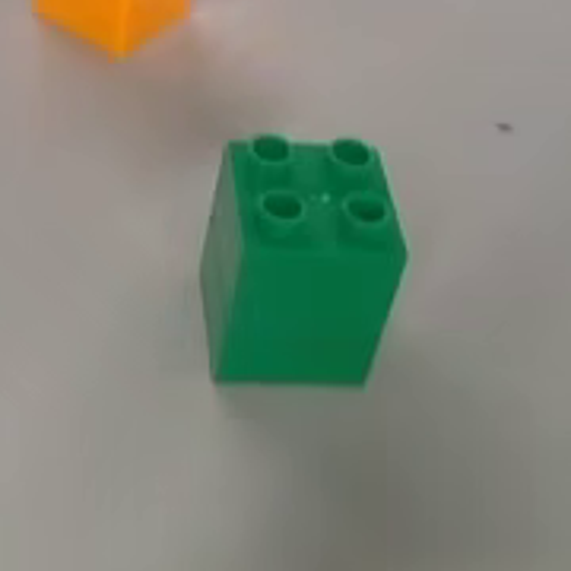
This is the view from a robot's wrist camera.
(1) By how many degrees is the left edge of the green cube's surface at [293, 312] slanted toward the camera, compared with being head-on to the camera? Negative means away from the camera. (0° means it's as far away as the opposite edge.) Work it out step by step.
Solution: Normal (right, down, forward): x=0.11, y=0.69, z=-0.72
Result: 9
